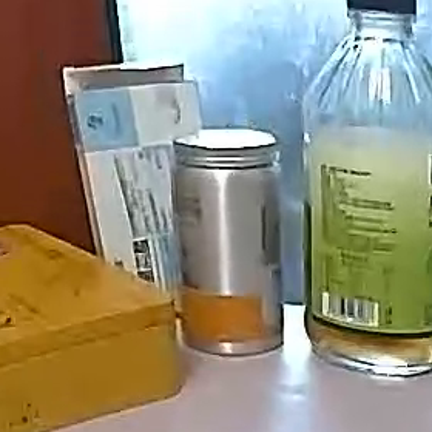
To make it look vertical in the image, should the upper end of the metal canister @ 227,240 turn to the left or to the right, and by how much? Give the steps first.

Ends: upper 216,128; lower 236,354
Result: turn it to the right by 5 degrees

